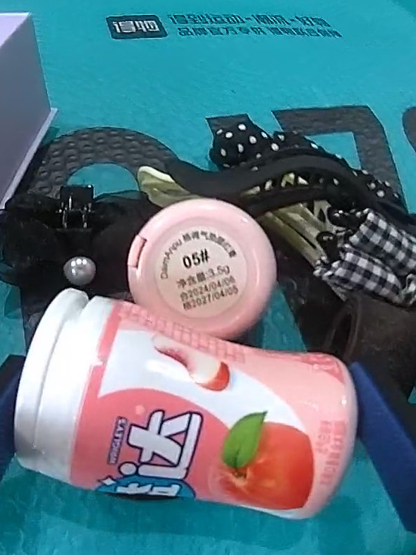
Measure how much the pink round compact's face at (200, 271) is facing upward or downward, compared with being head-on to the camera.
down by 1°
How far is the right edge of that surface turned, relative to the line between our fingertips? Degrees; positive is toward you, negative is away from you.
0
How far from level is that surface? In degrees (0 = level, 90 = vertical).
31°
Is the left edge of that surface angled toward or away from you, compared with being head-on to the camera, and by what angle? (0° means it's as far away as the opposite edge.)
toward by 2°
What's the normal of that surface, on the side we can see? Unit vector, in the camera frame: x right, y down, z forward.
x=0.05, y=0.02, z=-1.00
